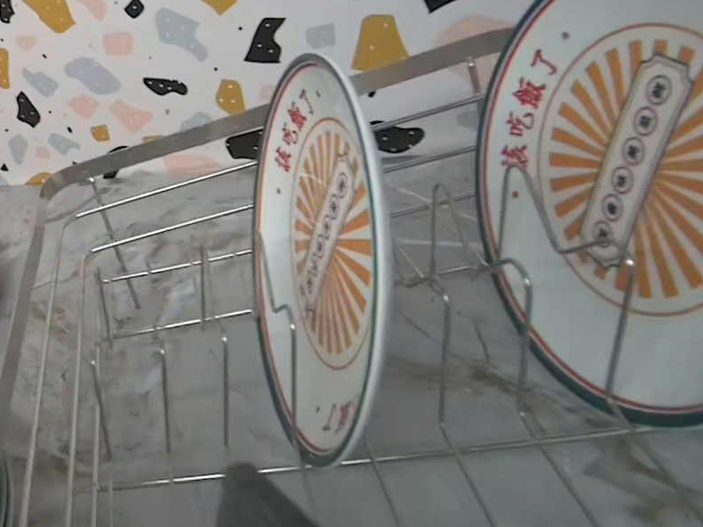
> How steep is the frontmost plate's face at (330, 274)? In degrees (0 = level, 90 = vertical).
68°
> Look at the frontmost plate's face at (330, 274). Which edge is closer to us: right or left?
right
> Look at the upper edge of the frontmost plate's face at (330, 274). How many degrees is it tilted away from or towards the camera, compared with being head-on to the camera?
6° away
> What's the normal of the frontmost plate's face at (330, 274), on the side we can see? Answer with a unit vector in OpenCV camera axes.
[-0.94, -0.03, -0.35]
